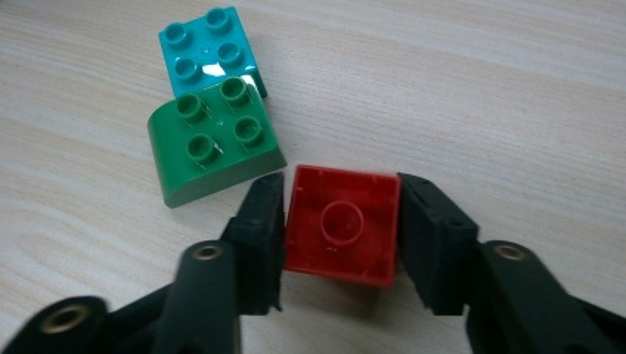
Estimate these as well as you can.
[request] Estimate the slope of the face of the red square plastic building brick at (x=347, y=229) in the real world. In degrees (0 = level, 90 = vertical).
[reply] 3 deg.
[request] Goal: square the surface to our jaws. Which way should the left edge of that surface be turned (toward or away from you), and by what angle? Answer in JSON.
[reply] {"turn": "toward", "degrees": 5}
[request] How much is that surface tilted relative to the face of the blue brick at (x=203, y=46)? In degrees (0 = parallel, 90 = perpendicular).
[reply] 4 deg.
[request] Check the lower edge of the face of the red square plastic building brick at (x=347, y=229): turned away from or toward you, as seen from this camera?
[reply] Toward.
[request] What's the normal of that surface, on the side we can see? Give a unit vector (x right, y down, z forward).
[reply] x=-0.07, y=-0.34, z=-0.94
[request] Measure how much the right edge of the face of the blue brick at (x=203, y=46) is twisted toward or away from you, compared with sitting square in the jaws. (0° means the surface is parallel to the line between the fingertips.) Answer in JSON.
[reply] {"direction": "toward", "degrees": 2}
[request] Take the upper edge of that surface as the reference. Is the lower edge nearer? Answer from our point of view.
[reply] Yep.
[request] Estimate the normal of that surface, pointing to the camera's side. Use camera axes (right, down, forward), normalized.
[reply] x=-0.02, y=-0.28, z=-0.96
